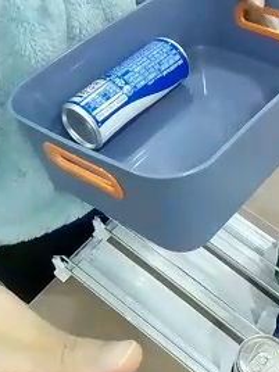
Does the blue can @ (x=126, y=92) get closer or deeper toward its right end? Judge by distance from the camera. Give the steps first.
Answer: Ends: right (x=183, y=50); left (x=70, y=136)
Axis, left to right (right, down, forward): [0.67, -0.62, 0.41]
Result: Deeper
